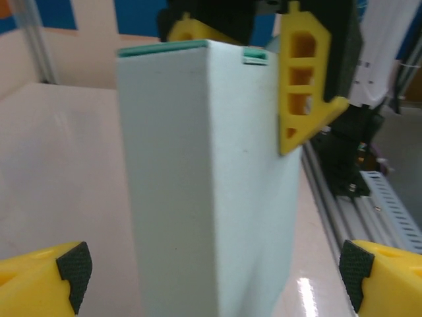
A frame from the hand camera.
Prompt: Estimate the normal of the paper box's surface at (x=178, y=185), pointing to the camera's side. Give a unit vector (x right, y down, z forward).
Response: [-0.40, 0.26, -0.88]

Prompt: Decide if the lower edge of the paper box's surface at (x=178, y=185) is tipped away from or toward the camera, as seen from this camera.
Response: Away from the camera

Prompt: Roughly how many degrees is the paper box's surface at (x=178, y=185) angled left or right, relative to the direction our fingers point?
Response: 23 degrees left

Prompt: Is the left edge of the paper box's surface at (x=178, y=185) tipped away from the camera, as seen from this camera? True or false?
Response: True

